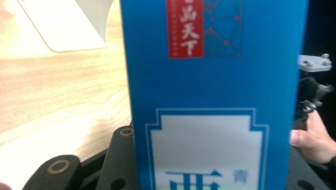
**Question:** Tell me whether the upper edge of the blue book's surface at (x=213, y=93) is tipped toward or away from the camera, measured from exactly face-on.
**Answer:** toward the camera

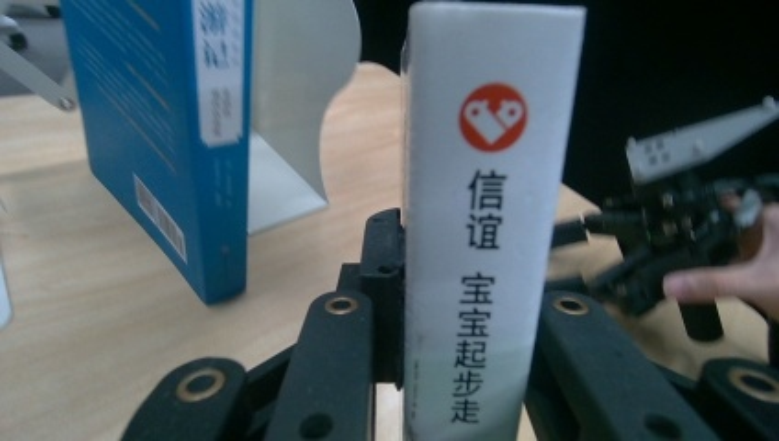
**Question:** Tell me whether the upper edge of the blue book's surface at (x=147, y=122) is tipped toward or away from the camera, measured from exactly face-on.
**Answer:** toward the camera

